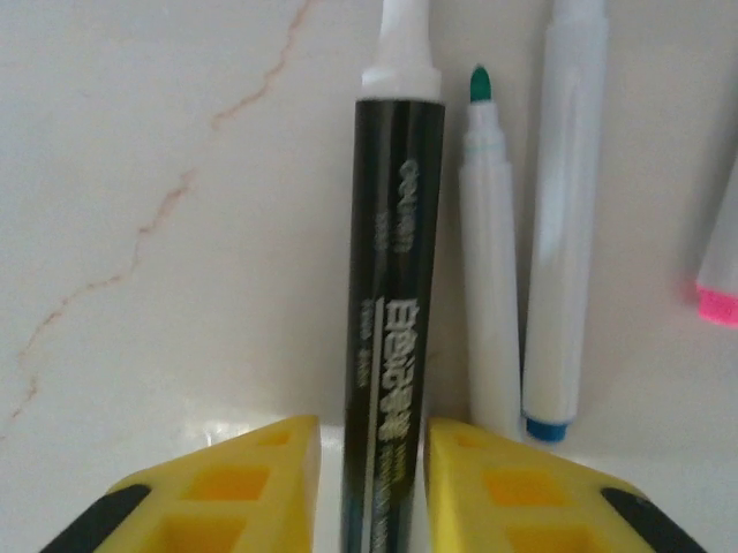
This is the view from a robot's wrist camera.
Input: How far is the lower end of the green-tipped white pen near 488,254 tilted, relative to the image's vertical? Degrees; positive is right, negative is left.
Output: 2
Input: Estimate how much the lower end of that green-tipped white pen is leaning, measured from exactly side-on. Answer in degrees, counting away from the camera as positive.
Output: 14
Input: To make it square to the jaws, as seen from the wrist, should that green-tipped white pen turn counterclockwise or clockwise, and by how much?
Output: turn it 6 degrees clockwise
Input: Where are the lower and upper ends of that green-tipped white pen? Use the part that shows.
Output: 495,439 and 481,64
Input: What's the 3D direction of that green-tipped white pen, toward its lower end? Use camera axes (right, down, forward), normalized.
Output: [0.10, 0.97, 0.23]
